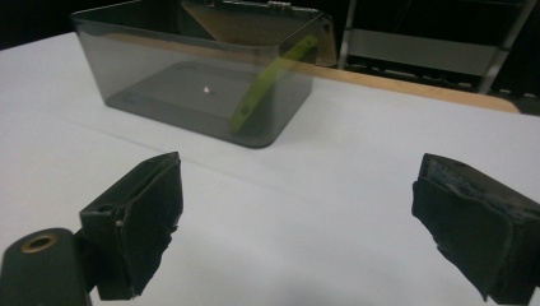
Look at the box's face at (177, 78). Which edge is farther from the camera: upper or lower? Lower.
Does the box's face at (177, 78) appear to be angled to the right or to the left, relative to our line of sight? Left.
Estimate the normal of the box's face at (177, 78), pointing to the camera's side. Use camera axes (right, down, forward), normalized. [-0.40, 0.57, -0.72]
